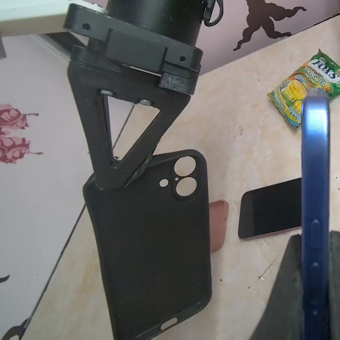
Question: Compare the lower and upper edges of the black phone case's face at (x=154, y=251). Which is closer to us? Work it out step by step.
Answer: Normal (right, down, forward): [0.10, 0.36, -0.93]
Result: upper

